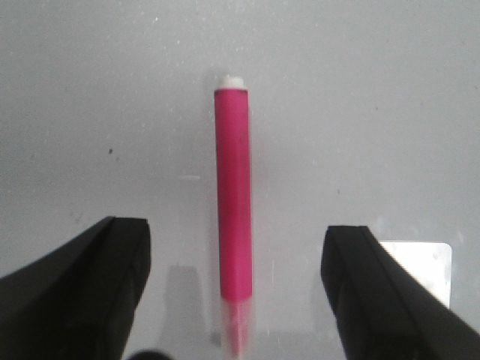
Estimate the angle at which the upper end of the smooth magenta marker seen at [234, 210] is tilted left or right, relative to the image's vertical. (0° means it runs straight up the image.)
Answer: left by 2 degrees
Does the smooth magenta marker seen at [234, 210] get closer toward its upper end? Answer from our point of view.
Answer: yes
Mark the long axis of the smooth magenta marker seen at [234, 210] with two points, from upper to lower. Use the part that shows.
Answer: [230, 76] and [238, 359]
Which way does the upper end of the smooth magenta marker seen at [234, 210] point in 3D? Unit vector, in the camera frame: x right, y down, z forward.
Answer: [-0.03, -0.99, -0.13]
